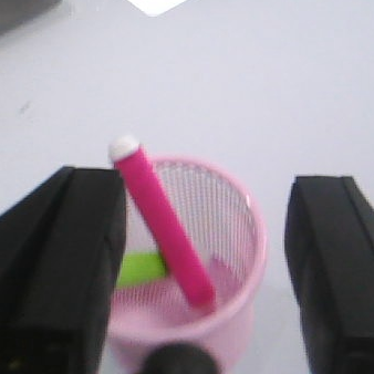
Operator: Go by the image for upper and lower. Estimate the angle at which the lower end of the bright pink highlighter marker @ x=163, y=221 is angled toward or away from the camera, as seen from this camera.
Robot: 32° away from the camera
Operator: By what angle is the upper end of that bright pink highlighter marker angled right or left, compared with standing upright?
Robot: 17° left
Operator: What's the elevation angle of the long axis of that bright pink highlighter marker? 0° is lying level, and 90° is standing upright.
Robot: 58°
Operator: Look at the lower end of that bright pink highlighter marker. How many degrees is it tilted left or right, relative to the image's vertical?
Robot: 27° right
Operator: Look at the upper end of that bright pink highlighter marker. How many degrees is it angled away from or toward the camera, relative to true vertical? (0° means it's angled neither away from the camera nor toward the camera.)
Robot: 29° away from the camera
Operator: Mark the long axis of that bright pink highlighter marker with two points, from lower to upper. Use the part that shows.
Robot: x=209, y=310 and x=120, y=138
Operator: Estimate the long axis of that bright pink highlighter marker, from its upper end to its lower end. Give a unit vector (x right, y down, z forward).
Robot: [0.39, 0.78, 0.49]
